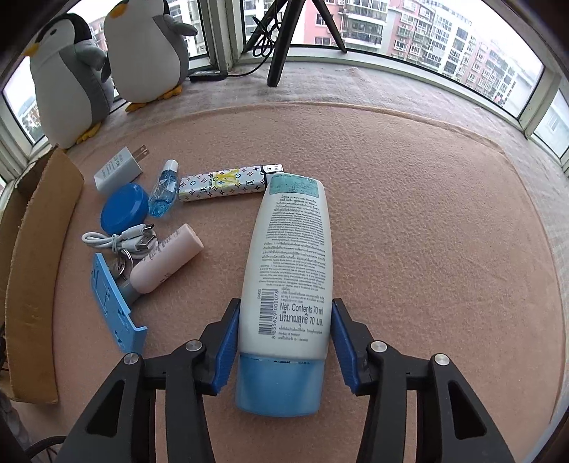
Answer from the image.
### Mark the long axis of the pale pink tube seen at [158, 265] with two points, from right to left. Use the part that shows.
[195, 233] and [124, 299]

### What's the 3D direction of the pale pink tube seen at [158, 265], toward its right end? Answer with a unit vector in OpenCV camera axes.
x=0.77, y=-0.61, z=0.18

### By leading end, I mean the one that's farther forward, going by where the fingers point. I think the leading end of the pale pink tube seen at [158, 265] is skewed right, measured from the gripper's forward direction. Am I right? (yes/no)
yes

